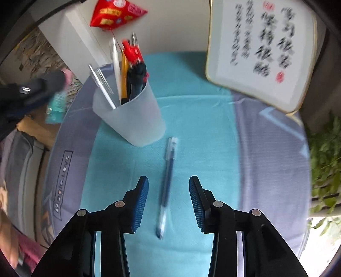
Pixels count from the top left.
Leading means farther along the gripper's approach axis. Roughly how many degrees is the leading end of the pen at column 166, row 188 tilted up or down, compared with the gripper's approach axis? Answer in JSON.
{"direction": "up", "degrees": 54}
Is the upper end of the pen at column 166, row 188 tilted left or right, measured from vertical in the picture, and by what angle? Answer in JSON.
{"direction": "right", "degrees": 8}
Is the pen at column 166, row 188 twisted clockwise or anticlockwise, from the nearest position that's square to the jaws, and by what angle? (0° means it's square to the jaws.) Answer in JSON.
{"direction": "clockwise", "degrees": 9}
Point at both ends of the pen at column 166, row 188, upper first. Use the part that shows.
column 173, row 137 and column 159, row 239
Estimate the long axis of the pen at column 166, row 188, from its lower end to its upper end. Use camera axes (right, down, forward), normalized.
[0.13, -0.90, 0.41]
